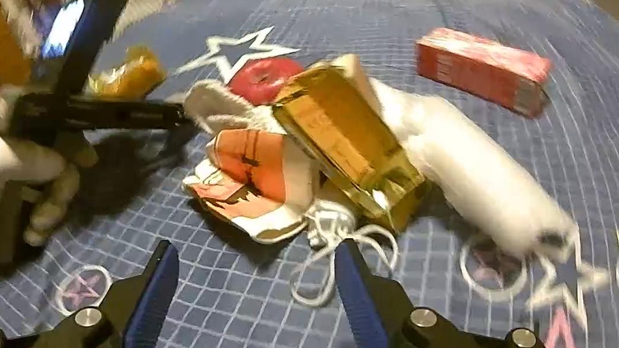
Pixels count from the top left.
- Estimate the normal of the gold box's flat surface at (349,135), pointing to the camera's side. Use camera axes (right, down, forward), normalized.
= (0.42, -0.11, -0.90)
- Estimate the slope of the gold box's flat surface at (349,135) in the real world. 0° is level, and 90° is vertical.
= 50 deg
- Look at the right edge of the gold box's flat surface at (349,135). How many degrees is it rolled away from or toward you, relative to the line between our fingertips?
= away from me by 16 deg
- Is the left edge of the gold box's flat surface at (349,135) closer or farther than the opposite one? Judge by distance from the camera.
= closer
